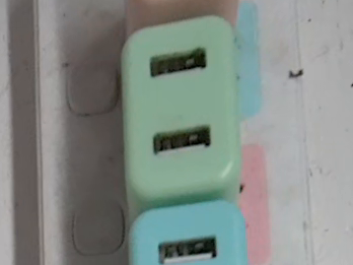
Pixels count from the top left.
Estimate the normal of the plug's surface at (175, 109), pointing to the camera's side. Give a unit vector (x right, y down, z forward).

x=-0.03, y=-0.56, z=-0.83

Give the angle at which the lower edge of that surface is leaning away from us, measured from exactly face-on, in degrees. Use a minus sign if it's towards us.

-35

